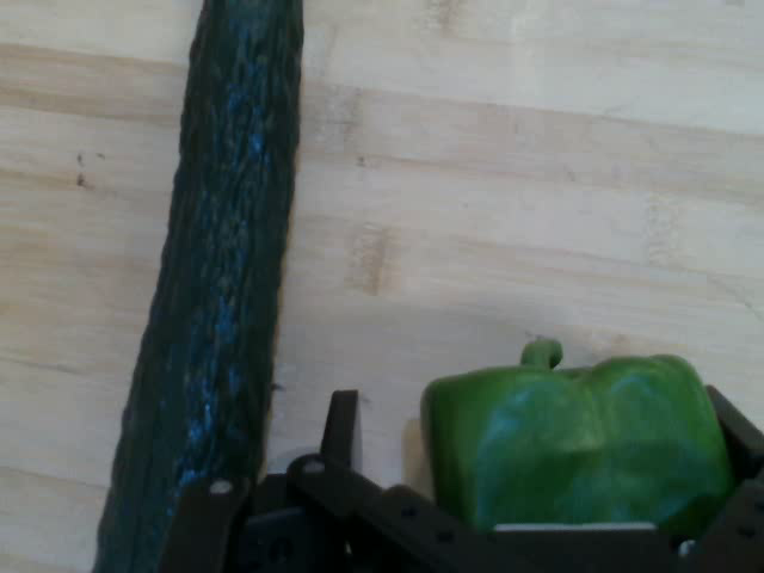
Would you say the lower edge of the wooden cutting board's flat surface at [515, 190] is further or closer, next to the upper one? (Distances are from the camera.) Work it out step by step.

Normal (right, down, forward): (-0.10, -0.31, -0.94)
Result: closer

